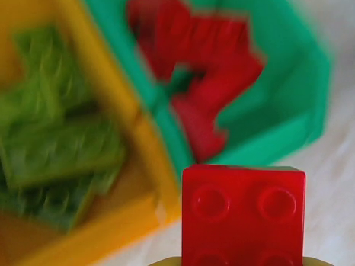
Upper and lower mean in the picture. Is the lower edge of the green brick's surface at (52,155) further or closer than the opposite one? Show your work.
Normal (right, down, forward): x=0.12, y=-0.45, z=-0.89
Result: Closer.
